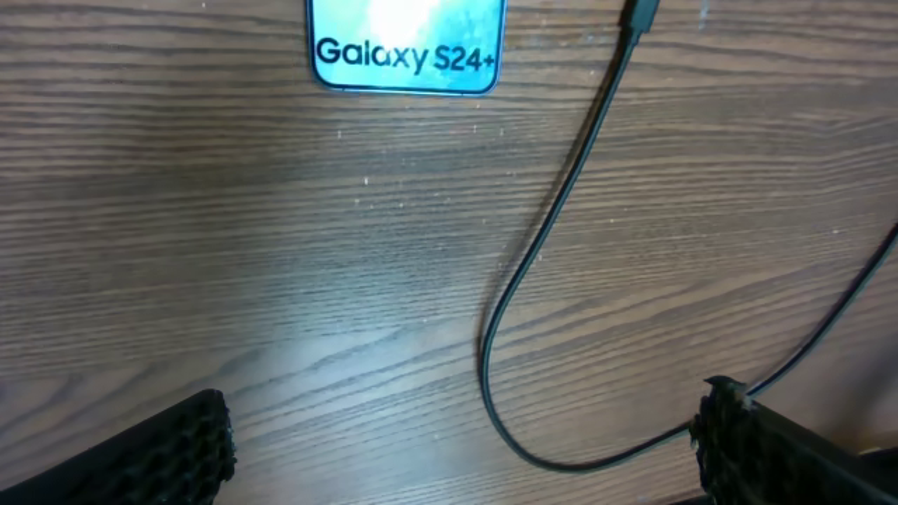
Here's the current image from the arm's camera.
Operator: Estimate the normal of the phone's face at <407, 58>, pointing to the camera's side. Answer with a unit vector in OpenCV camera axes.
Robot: x=0.21, y=0.41, z=-0.89
